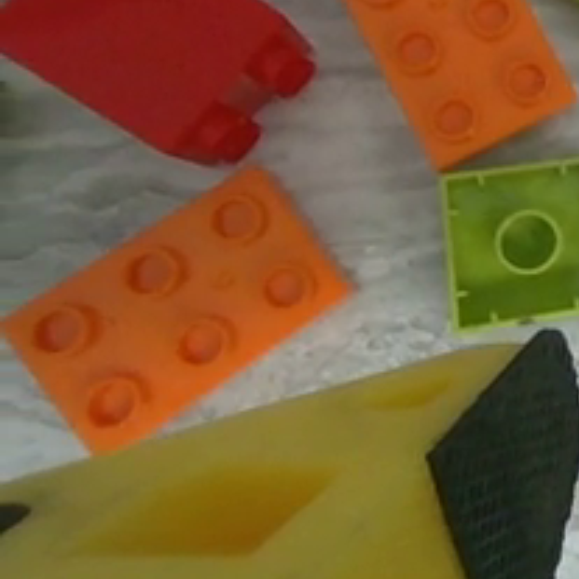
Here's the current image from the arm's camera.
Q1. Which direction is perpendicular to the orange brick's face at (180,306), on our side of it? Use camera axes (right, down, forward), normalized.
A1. x=-0.18, y=0.01, z=-0.98

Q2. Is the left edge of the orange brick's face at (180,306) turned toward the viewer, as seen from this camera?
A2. No

